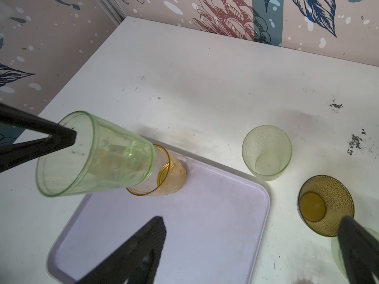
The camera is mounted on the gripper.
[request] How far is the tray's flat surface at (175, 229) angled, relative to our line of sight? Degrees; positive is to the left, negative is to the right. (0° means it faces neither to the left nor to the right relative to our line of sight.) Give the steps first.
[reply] Normal (right, down, forward): [-0.40, -0.35, -0.85]
Result: 27
